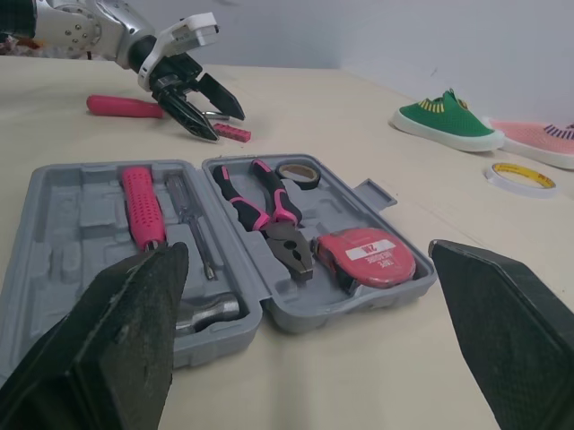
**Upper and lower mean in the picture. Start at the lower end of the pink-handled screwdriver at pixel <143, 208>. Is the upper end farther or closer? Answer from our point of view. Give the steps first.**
Ends: upper <135, 167>; lower <151, 249>
Axis, lower to upper (right, down, forward): x=-0.39, y=-0.56, z=0.73
Result: farther

